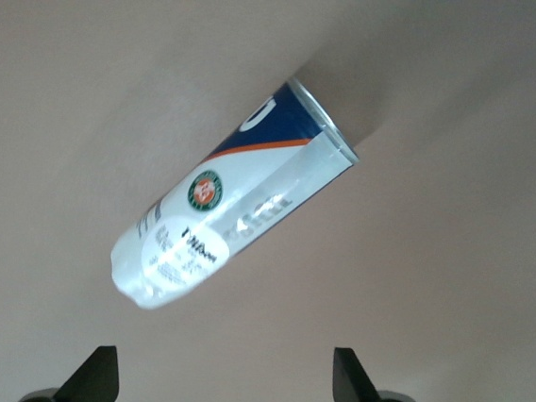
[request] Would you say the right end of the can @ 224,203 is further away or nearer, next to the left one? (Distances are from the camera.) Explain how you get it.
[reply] Ends: right 328,114; left 121,292
Axis, left to right (right, down, forward): (0.75, -0.61, -0.25)
Result: nearer
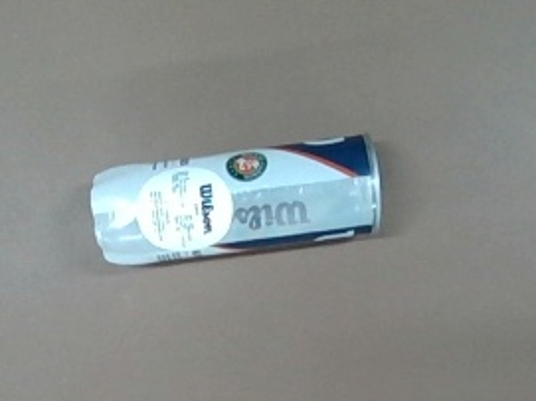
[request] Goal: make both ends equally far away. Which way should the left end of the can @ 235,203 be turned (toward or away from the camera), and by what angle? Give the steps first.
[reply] Ends: left 94,230; right 379,177
Axis, right to left (right, down, forward): (-0.98, 0.17, -0.04)
Result: 0 degrees
